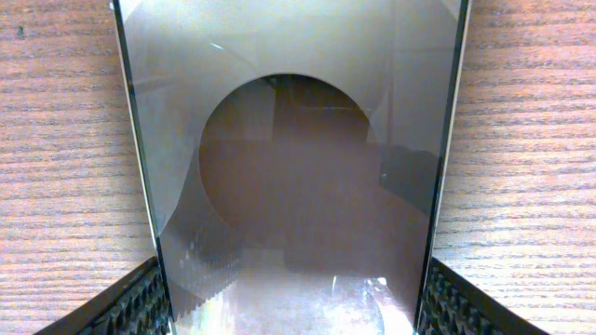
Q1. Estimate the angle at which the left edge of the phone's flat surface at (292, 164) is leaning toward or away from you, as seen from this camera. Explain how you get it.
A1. Normal (right, down, forward): x=0.00, y=0.32, z=-0.95
Result: 1° away

